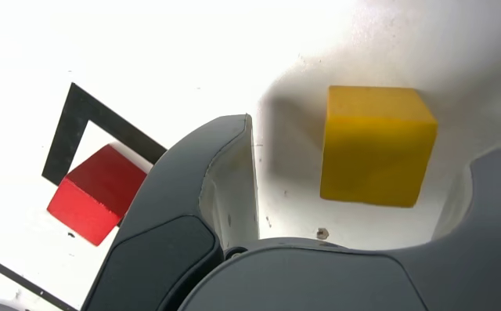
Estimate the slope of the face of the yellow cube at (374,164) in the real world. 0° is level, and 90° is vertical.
5°
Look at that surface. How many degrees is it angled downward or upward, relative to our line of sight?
27° down
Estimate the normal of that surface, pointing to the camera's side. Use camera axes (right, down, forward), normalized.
(-0.21, 0.43, -0.88)
